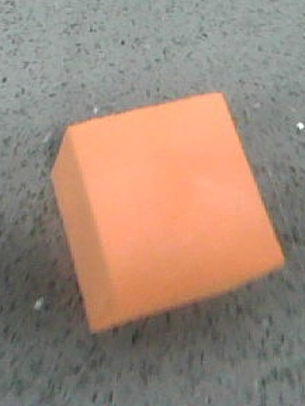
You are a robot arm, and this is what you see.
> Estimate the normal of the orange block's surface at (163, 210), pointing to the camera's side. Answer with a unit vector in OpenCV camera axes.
x=0.24, y=-0.28, z=-0.93
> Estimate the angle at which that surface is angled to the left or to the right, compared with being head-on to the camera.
15 degrees to the right.
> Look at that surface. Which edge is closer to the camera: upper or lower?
The lower edge.
